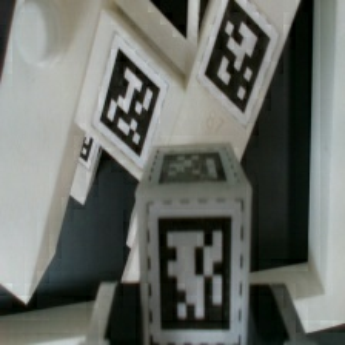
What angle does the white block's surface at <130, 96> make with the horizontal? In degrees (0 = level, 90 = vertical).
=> 2°
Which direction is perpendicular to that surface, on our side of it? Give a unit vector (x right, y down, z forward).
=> x=0.02, y=0.29, z=-0.96
